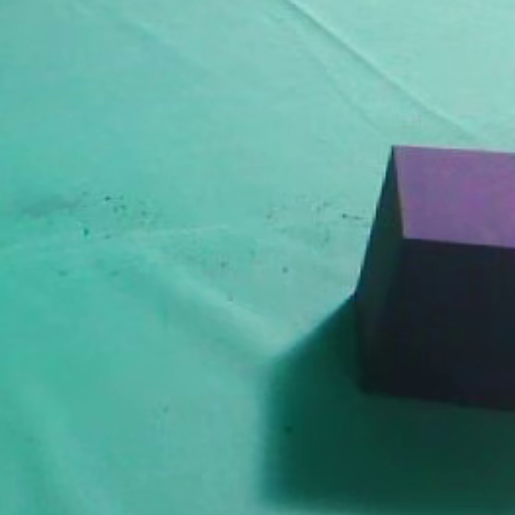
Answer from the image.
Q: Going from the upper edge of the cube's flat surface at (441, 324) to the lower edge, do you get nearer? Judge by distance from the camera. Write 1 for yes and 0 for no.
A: 0
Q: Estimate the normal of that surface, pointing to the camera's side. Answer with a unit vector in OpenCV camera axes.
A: [-0.09, 0.49, -0.87]
